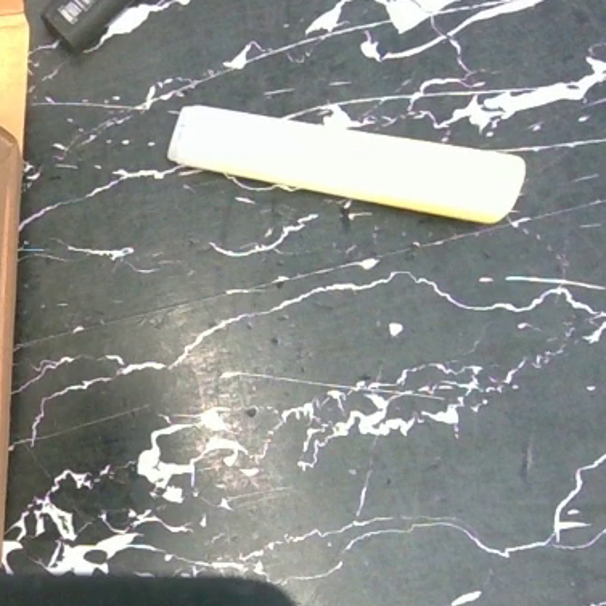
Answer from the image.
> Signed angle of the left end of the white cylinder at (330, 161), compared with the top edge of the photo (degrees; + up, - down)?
11
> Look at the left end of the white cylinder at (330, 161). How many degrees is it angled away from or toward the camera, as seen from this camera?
3° toward the camera
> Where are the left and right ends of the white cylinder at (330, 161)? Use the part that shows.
(173, 130) and (517, 197)
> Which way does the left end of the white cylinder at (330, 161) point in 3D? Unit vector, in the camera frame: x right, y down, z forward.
[-0.95, -0.30, -0.08]
